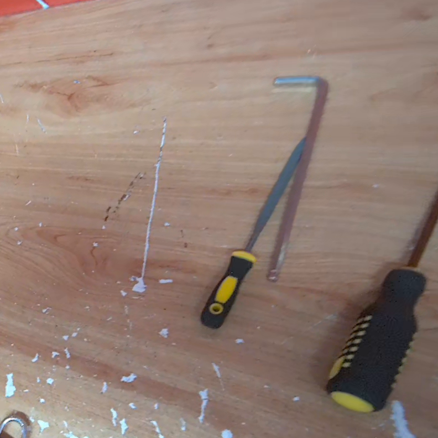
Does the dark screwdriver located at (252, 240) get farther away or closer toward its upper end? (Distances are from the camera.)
farther away
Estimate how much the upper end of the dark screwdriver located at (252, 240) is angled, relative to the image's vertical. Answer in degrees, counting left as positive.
-27
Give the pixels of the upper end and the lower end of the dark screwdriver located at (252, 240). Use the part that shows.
(304, 138) and (207, 326)
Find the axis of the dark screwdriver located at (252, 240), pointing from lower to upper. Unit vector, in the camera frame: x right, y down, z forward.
x=0.33, y=-0.70, z=0.63
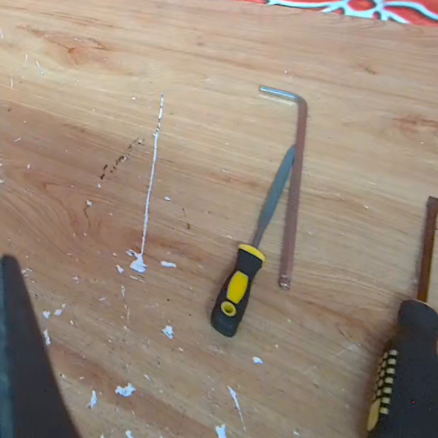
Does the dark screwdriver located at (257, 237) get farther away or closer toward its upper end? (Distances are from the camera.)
farther away
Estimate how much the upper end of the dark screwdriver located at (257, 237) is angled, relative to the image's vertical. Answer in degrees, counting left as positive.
-22
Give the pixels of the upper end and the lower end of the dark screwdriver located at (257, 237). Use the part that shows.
(293, 146) and (219, 332)
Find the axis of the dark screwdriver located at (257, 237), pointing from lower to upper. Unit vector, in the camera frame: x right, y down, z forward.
x=0.36, y=-0.65, z=0.67
